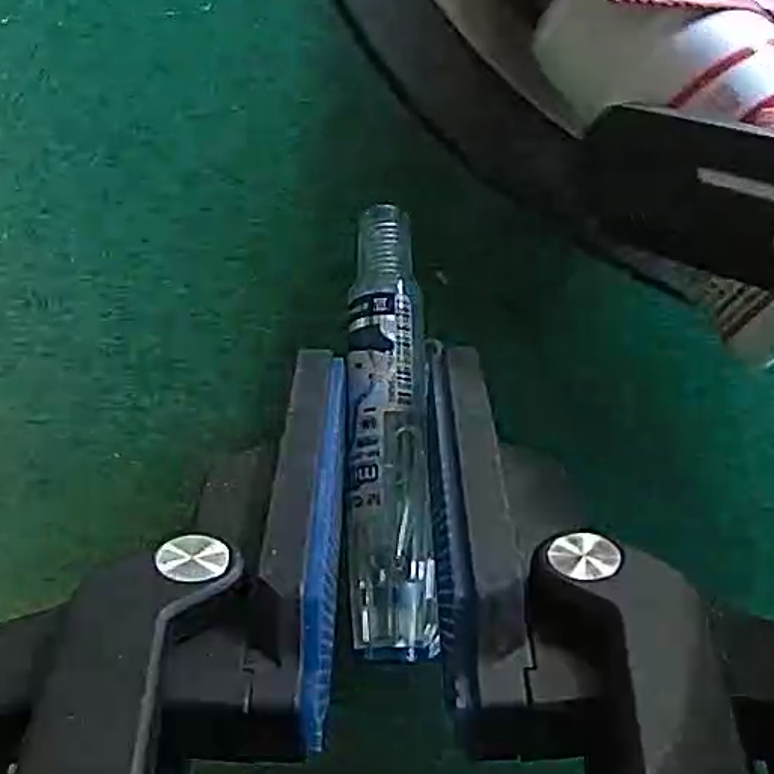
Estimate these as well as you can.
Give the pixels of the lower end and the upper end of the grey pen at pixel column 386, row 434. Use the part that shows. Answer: column 390, row 661 and column 381, row 205
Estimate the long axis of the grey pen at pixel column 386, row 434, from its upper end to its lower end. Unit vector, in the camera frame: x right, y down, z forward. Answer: (0.02, 0.82, -0.57)
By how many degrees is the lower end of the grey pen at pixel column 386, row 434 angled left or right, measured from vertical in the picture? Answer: 1 deg right
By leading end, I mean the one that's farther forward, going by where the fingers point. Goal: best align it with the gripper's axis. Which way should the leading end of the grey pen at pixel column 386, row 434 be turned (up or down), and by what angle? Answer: turn it 25 deg down
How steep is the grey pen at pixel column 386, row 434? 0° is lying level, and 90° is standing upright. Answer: 13 deg
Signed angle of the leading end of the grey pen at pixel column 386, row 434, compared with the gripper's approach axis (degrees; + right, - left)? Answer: 0
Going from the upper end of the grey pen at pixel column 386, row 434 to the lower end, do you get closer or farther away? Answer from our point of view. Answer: closer
